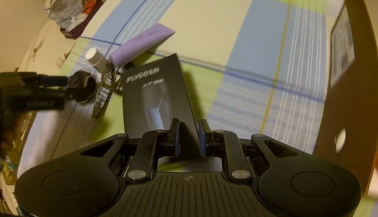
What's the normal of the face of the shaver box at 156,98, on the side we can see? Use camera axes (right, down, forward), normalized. x=-0.22, y=-0.32, z=-0.92
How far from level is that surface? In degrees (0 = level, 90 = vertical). 2°.
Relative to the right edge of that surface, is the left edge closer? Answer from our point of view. Nope.
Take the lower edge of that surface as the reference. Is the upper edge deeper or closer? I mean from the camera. Deeper.
